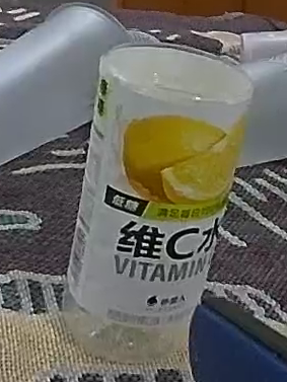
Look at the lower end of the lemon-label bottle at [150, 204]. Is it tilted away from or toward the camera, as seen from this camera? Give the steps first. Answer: Ends: lower [113, 359]; upper [181, 48]
Axis, upper to lower (right, down, forward): (-0.18, 0.88, 0.43)
Result: away
